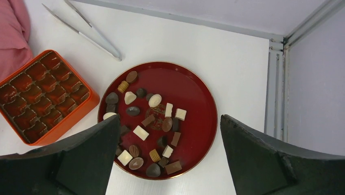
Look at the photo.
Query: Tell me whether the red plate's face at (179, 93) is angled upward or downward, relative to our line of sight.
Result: up
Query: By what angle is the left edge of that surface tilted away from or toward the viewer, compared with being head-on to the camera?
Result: toward by 5°
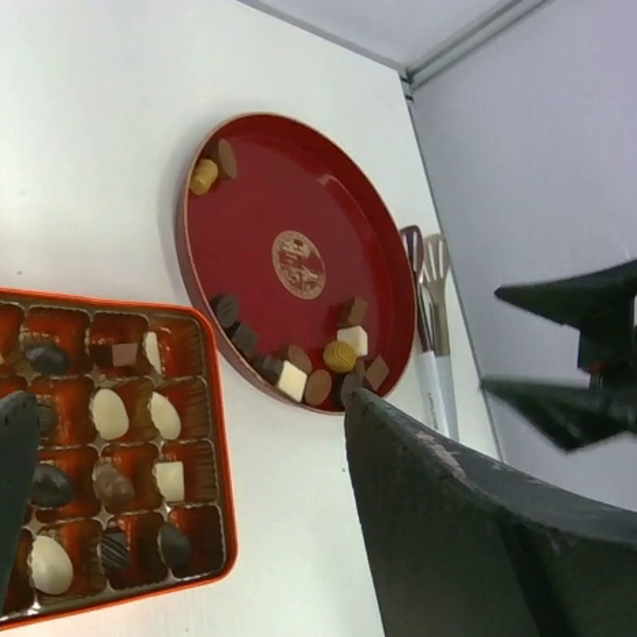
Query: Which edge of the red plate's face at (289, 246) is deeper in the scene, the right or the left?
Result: right
